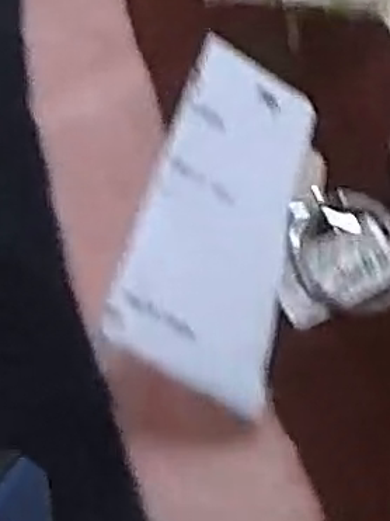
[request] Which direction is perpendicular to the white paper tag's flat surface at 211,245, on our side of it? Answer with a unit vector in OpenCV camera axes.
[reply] x=0.46, y=-0.47, z=-0.75
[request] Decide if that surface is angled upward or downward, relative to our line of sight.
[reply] upward
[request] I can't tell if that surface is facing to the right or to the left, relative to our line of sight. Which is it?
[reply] to the right
